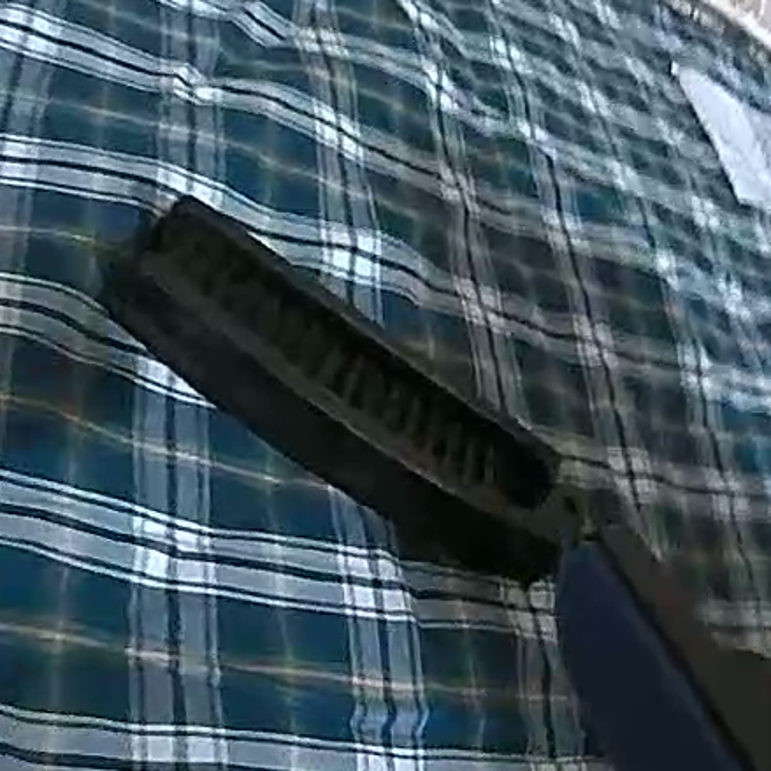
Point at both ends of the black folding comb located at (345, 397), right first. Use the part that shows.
(560, 555) and (129, 237)
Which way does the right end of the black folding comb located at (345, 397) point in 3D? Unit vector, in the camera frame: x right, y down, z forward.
x=0.78, y=0.58, z=0.23
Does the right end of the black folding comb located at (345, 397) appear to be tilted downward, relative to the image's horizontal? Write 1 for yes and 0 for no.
1
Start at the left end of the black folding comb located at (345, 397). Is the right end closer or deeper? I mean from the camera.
deeper
